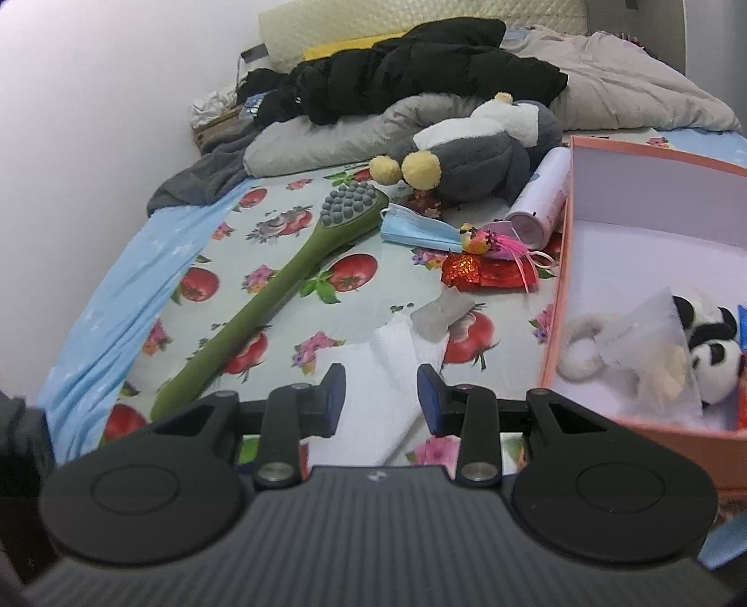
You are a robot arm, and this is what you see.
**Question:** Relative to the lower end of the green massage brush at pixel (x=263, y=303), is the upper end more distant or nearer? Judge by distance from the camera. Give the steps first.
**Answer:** Ends: upper (x=380, y=190); lower (x=155, y=423)
Axis, lower to upper (right, down, forward): [0.59, -0.70, 0.41]
Result: More distant.

